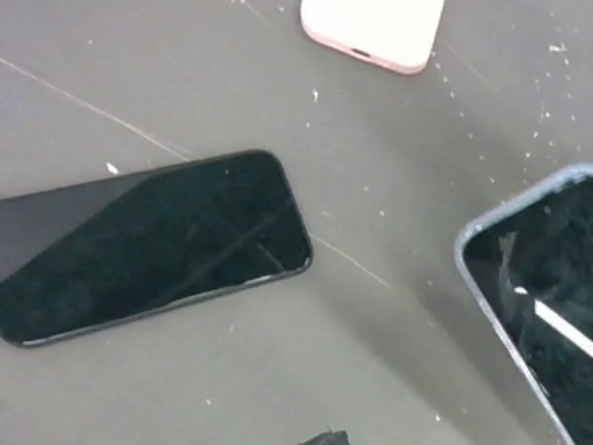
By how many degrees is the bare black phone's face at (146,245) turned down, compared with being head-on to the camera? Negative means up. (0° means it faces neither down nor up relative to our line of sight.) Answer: -19
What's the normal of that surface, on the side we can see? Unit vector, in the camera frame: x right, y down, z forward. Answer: (0.00, -0.36, -0.93)
